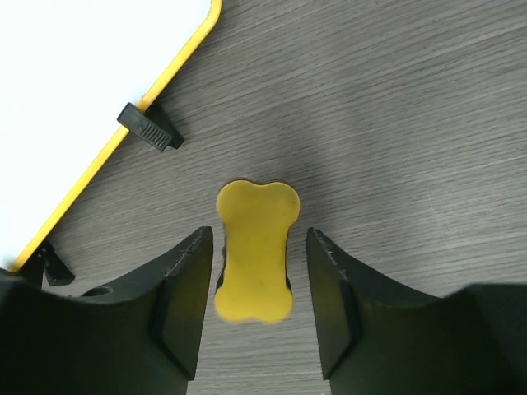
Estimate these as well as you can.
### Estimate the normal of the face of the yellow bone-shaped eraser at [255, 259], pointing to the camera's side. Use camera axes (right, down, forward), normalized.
x=0.02, y=0.18, z=-0.98

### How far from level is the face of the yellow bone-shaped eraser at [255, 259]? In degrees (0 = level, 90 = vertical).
18 degrees

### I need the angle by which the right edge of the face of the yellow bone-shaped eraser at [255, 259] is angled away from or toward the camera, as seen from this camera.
0 degrees

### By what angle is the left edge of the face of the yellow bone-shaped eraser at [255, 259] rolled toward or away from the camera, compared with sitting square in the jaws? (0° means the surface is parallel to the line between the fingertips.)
1 degree toward

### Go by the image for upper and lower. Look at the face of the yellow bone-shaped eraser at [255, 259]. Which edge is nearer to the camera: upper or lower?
upper

